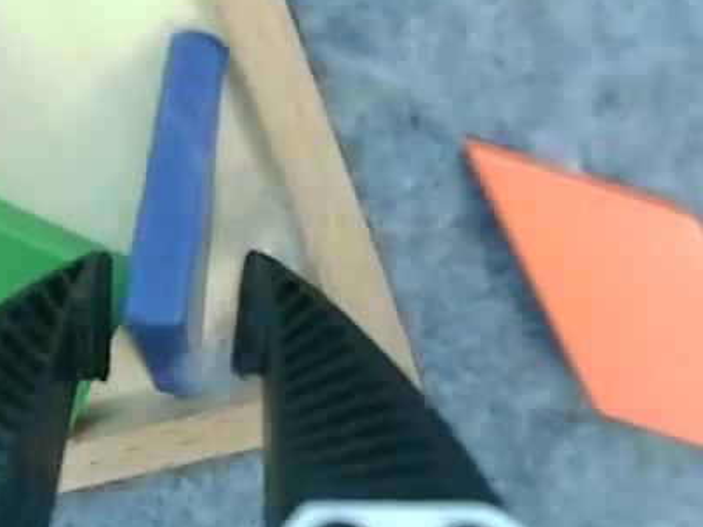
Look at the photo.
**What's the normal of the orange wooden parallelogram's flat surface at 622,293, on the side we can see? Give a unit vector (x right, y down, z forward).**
[0.02, 0.41, -0.91]

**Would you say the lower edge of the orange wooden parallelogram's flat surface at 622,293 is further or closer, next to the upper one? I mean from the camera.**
further

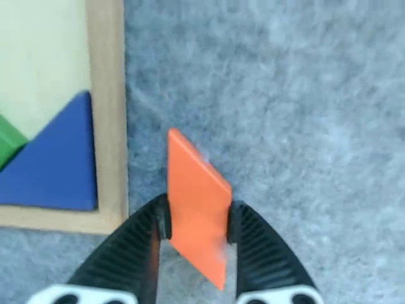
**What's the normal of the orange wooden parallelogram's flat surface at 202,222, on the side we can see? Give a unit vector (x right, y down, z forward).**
[-0.09, 0.34, -0.94]

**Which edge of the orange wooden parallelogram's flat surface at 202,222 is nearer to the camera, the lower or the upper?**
upper

